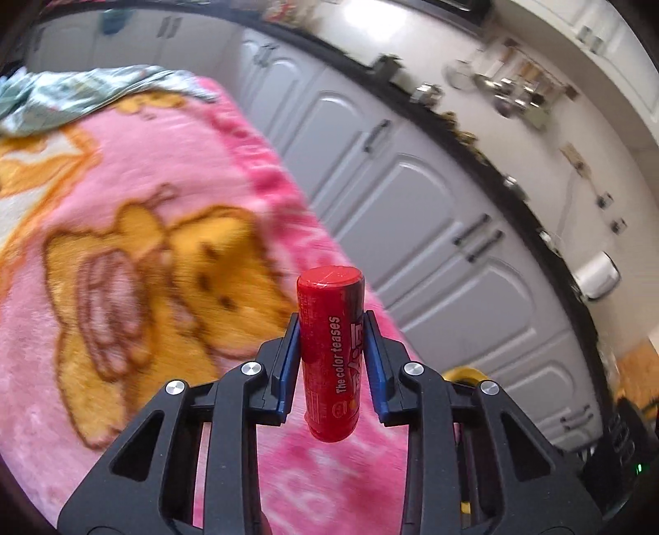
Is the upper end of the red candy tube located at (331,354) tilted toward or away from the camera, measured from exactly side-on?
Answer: toward
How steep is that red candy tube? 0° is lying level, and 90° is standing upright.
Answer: 43 deg
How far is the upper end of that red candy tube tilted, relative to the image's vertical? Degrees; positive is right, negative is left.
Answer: -1
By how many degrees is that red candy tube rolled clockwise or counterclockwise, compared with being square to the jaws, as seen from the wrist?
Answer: 1 deg counterclockwise
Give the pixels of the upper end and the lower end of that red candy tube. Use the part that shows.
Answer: (330,266) and (332,442)
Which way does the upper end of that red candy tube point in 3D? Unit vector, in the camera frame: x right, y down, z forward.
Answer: x=-0.01, y=-0.98, z=-0.22
